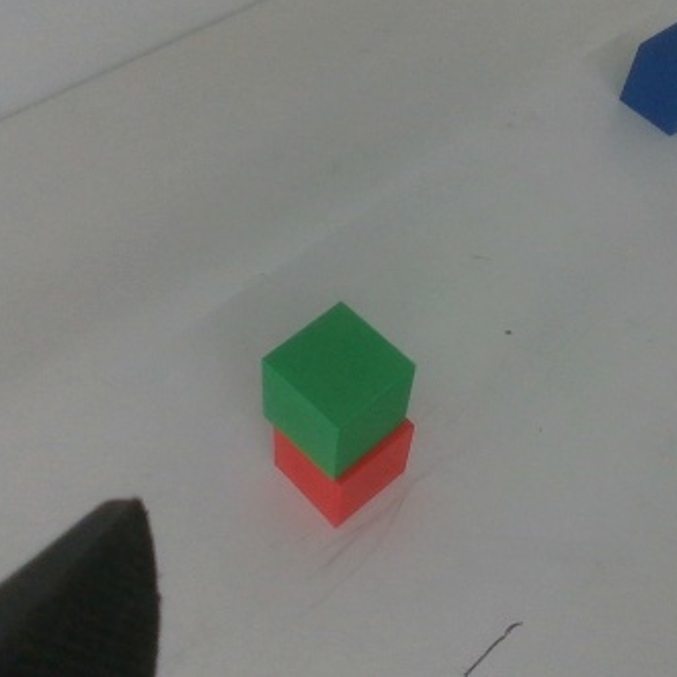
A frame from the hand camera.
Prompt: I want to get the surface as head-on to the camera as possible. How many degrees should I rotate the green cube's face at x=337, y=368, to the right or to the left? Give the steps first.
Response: Normal (right, down, forward): [0.08, -0.47, -0.88]
Result: Turn it left by 5 degrees.

